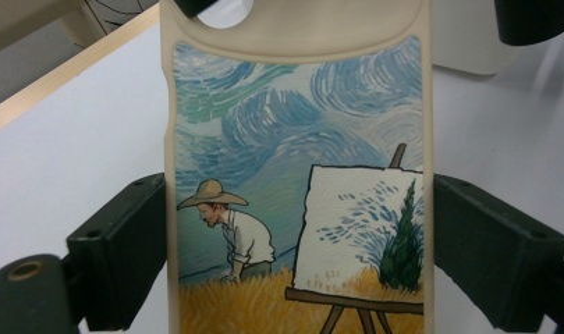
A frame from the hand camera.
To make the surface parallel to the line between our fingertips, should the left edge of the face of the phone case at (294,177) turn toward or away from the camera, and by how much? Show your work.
Normal (right, down, forward): (0.01, -0.06, -1.00)
Line between the fingertips: (1.00, 0.00, 0.03)
Result: turn it toward the camera by 2 deg
